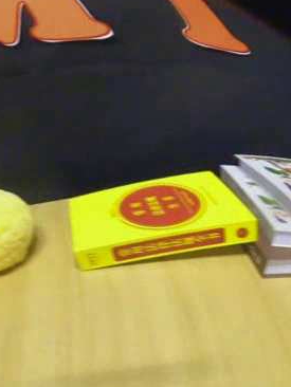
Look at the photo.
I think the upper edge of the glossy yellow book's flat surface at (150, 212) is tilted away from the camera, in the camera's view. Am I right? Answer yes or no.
yes

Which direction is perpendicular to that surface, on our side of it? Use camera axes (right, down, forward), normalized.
x=-0.20, y=-0.85, z=-0.49

